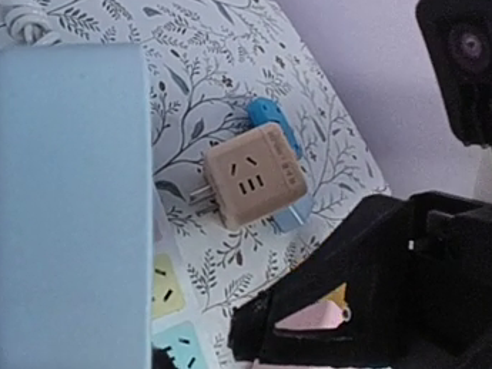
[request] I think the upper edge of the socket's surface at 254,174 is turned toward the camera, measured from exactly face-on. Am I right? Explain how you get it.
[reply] Normal (right, down, forward): x=0.11, y=-0.18, z=-0.98
Result: no
